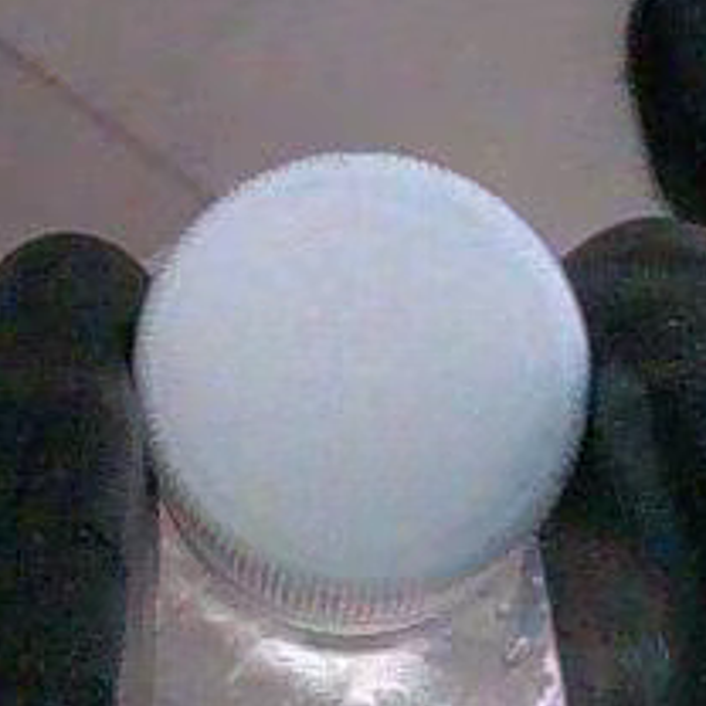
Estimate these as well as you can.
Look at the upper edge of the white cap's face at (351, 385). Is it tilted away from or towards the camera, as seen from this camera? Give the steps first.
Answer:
Normal (right, down, forward): [0.04, -0.18, -0.98]
Result: away
